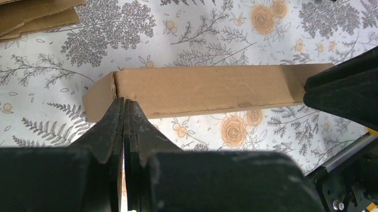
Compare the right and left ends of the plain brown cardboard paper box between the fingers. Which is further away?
The right end
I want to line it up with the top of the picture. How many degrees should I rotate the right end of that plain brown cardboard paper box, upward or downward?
0 degrees
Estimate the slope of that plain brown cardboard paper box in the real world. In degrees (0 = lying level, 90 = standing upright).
1 degree
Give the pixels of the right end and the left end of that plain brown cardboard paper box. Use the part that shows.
x=334, y=88 and x=82, y=89
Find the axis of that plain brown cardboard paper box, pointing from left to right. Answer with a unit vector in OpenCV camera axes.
[0.87, -0.03, 0.50]
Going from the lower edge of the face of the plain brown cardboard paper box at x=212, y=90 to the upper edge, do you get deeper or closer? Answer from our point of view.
Deeper
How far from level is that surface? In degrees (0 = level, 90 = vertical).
7 degrees
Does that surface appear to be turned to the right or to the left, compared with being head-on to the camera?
To the right
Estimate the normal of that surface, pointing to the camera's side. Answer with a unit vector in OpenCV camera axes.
[0.50, -0.12, -0.86]
